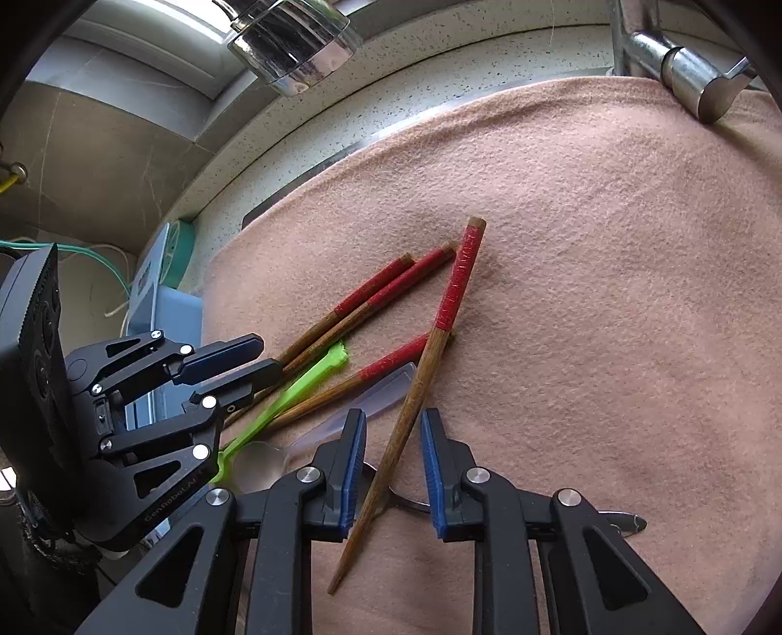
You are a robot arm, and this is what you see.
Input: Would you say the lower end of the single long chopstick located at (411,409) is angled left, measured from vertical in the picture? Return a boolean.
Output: true
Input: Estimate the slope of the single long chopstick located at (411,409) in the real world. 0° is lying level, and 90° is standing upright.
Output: 3 deg
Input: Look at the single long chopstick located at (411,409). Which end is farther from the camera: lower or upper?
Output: the lower end
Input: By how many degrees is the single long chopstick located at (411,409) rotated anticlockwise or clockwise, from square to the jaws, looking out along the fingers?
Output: 19 deg clockwise
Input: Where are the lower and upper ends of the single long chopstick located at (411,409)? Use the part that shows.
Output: (331,594) and (478,217)
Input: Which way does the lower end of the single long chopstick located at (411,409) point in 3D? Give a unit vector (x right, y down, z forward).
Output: [-0.32, 0.94, 0.08]
